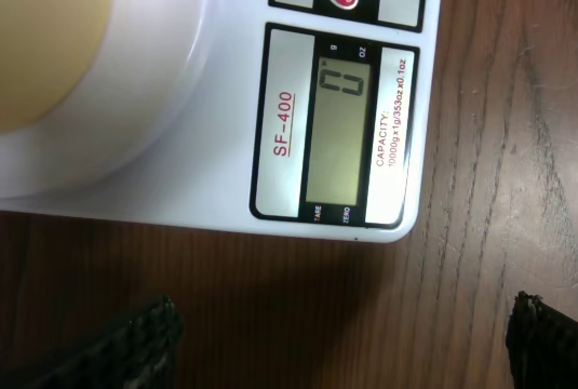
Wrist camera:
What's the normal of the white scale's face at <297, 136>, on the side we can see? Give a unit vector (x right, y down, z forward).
[-0.01, 0.06, -1.00]

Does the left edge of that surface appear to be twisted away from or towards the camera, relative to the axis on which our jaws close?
Towards the camera

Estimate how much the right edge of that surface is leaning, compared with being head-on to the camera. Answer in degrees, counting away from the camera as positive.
1

